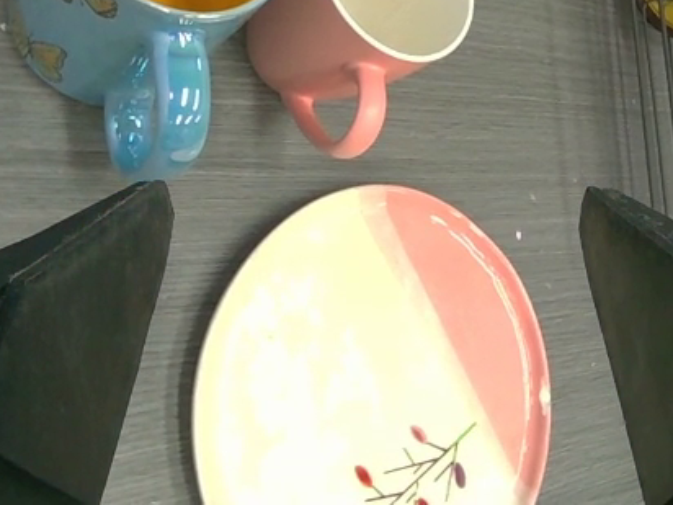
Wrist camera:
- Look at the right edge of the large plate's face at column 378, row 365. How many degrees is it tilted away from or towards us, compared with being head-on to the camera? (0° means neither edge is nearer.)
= 33 degrees away.
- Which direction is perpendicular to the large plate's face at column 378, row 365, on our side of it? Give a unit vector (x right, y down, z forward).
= x=0.49, y=-0.09, z=-0.86
